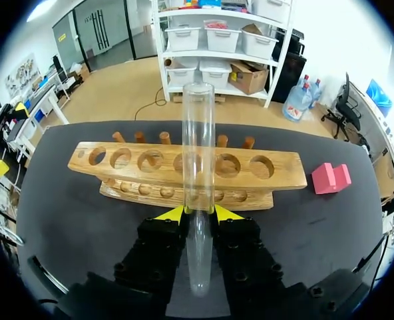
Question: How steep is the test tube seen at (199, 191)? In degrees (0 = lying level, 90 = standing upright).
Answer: 27°

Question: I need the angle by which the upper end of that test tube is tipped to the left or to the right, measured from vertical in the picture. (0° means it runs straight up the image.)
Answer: 0°

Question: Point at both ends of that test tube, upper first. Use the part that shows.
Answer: (200, 82) and (200, 296)

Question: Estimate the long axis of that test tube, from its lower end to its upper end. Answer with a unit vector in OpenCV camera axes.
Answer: (0.01, -1.00, 0.05)

